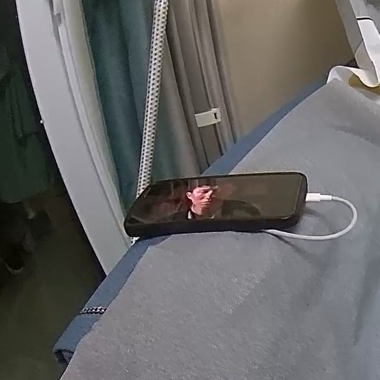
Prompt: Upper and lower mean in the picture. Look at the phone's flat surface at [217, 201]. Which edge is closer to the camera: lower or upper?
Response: lower

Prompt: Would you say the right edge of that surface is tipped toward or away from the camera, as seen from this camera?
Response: toward

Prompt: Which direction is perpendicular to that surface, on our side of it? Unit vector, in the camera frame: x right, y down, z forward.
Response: [-0.21, -0.85, -0.48]

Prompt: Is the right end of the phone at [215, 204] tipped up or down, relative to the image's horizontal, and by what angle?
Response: up by 5 degrees

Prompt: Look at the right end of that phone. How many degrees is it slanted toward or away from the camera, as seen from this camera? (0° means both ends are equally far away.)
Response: toward by 15 degrees

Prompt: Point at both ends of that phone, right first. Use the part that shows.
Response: [307, 199] and [123, 214]

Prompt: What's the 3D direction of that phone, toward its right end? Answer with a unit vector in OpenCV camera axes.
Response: [0.95, -0.05, -0.31]

